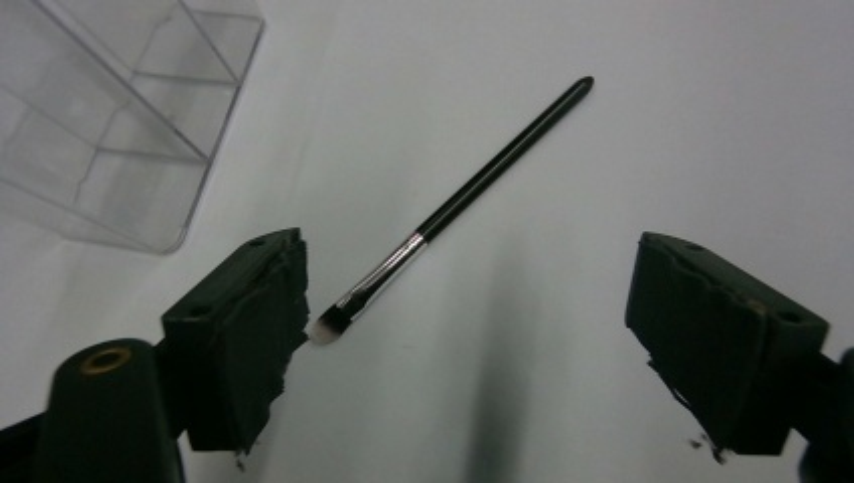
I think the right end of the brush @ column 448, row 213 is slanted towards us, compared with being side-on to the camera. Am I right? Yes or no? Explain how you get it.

Ends: right column 591, row 77; left column 314, row 340
Axis, left to right (right, down, forward): (0.71, -0.68, 0.17)
Result: No.

